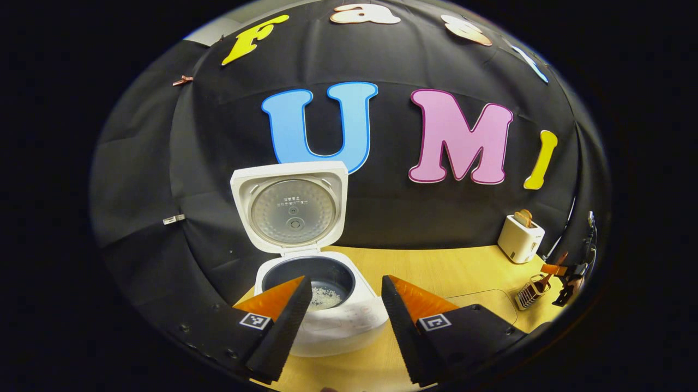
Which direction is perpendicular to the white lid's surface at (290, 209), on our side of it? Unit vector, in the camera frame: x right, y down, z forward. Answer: [0.38, 0.42, -0.82]
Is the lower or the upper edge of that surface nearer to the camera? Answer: The upper edge.
